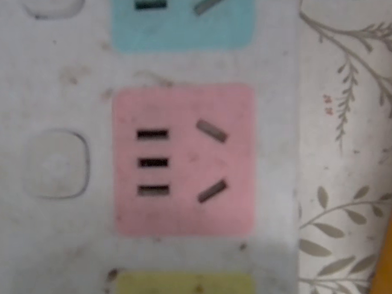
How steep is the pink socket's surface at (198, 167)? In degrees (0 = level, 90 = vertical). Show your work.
Normal (right, down, forward): [0.12, -0.15, -0.98]
Up: [0.12, -0.15, -0.98]
Result: 0 deg
